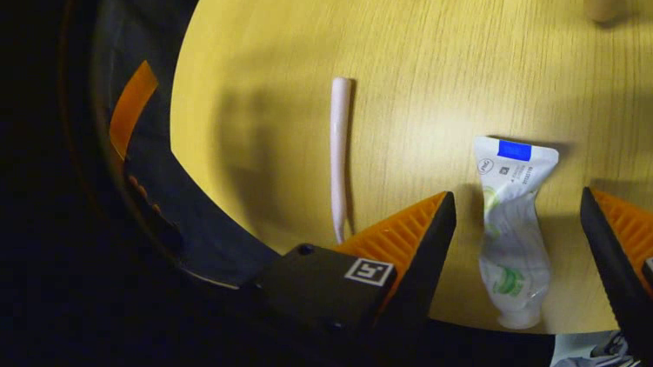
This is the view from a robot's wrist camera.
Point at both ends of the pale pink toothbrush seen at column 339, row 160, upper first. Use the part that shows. column 345, row 77 and column 347, row 243
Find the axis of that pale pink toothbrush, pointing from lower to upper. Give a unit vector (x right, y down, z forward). x=0.01, y=-0.96, z=-0.27
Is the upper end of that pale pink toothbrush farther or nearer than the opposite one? Nearer.
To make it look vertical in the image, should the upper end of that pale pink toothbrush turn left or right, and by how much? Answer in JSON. {"turn": "right", "degrees": 1}
